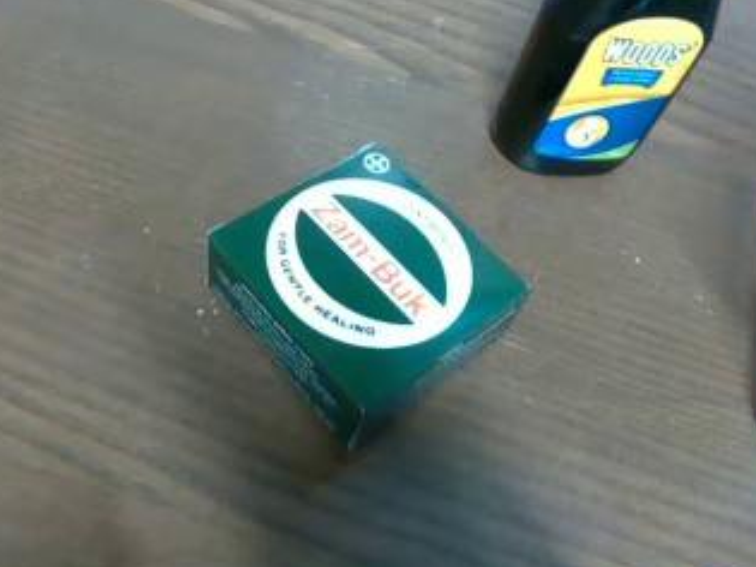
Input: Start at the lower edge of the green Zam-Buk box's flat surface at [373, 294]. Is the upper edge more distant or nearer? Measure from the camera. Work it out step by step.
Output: Normal (right, down, forward): [0.20, -0.55, -0.81]
Result: more distant
